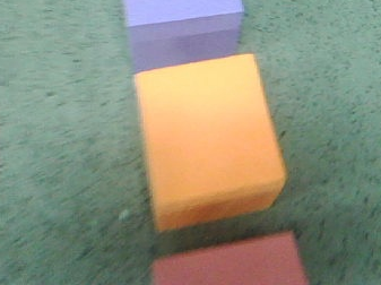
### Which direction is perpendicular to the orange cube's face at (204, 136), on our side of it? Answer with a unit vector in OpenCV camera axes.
(0.04, -0.30, -0.95)

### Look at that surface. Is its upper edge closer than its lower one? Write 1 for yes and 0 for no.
0

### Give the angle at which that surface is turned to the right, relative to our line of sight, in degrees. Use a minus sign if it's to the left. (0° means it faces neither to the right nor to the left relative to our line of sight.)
4

